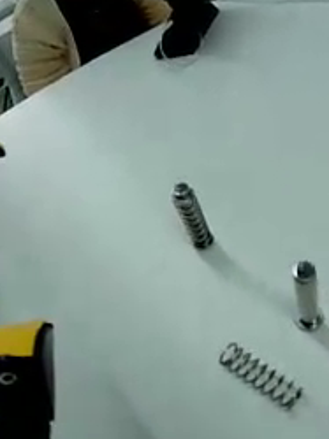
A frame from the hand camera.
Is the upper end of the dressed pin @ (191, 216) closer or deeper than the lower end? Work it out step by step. Ends: upper (177, 183); lower (206, 248)
Axis, lower to upper (right, down, forward): [-0.33, -0.65, -0.68]
Result: Closer.
